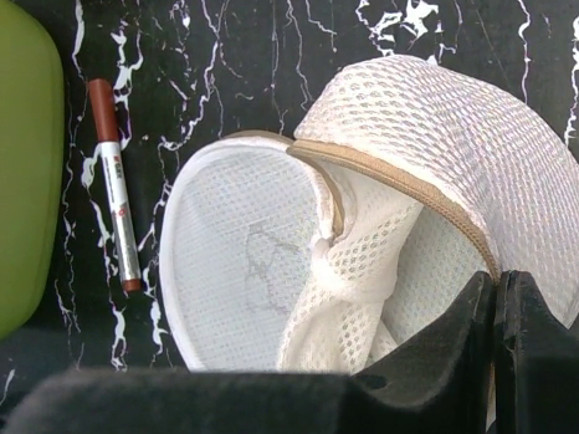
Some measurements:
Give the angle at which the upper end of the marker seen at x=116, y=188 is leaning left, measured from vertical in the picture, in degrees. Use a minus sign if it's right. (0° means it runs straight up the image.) 9
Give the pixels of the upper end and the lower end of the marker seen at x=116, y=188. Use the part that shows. x=98, y=80 and x=132, y=292
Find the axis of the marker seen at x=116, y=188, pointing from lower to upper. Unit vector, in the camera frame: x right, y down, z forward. x=-0.14, y=-0.99, z=0.04
